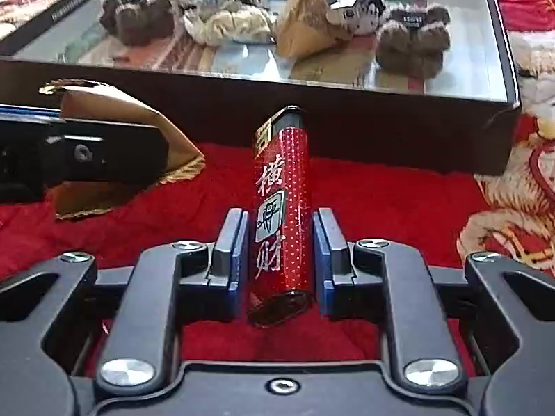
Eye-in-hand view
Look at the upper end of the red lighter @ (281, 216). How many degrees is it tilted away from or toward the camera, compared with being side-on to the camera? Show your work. Ends: upper (279, 106); lower (283, 326)
Axis, lower to upper (right, down, forward): [-0.01, -0.68, 0.73]
Result: 49 deg away
